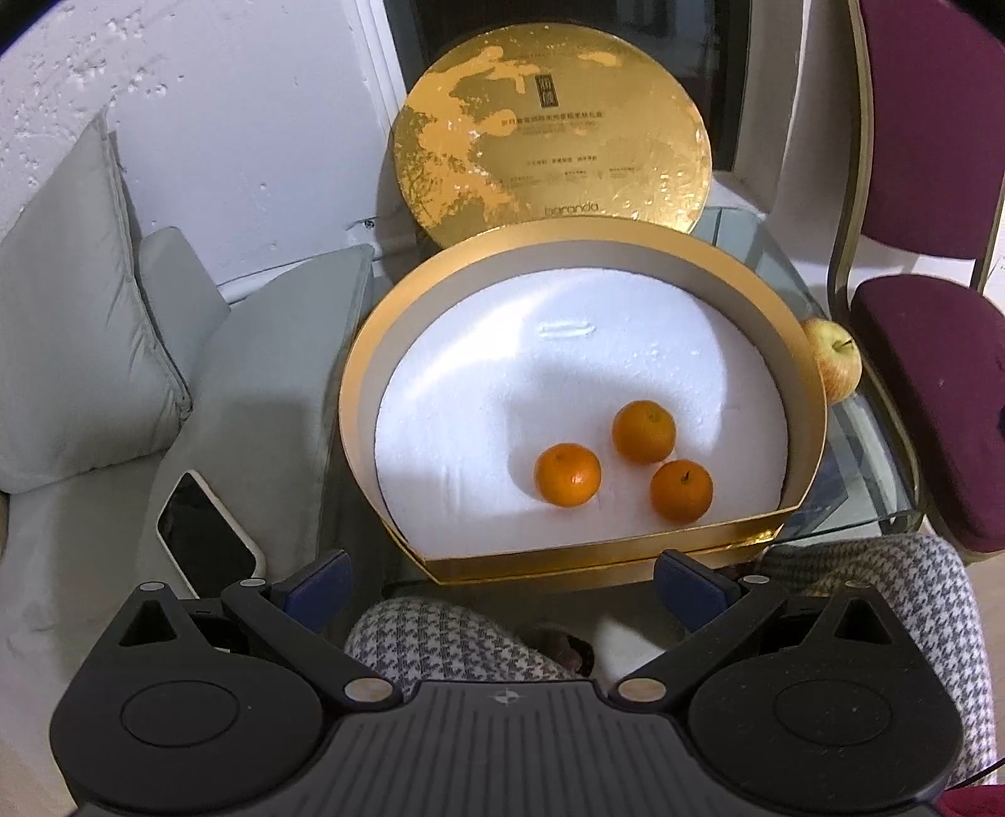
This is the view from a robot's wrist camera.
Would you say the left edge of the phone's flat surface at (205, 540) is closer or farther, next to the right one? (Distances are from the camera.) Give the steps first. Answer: Normal (right, down, forward): [-0.22, -0.46, -0.86]
Result: farther
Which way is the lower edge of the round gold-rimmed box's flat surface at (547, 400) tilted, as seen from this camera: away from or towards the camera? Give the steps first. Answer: Normal (right, down, forward): [-0.14, -0.57, -0.81]
Result: towards
